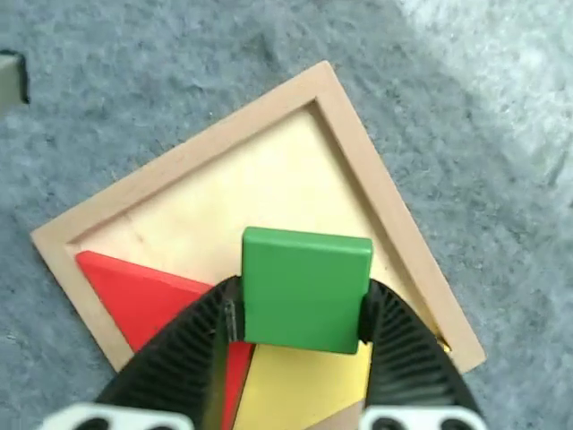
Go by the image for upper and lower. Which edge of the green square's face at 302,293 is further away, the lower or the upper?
Lower

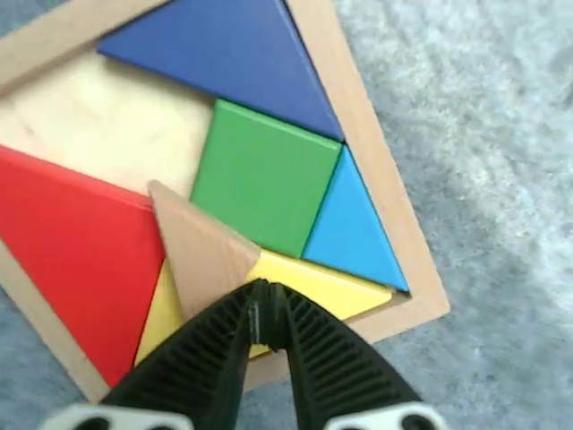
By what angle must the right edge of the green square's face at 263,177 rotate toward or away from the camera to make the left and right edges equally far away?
Turn it away from the camera by 4 deg

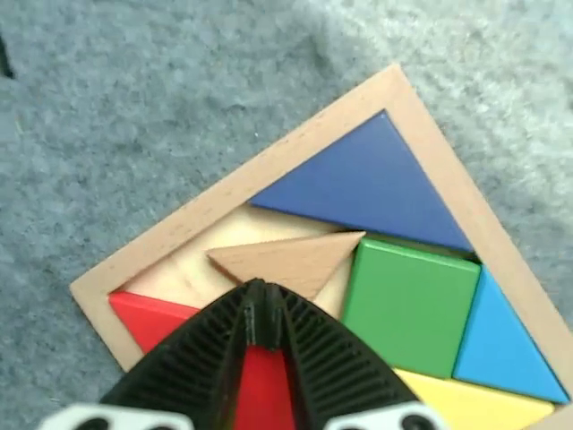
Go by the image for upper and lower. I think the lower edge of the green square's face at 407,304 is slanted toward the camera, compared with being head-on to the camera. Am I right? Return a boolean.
False

